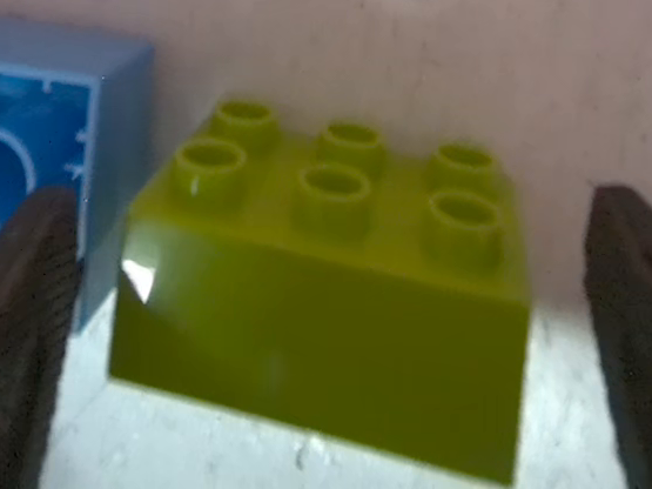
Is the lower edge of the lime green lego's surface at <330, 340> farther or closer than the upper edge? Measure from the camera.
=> Farther.
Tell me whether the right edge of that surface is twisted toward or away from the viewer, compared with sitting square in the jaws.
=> Toward.
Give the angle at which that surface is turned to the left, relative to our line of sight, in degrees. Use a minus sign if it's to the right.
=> 11
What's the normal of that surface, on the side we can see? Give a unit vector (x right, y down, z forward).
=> (-0.17, 0.42, -0.89)
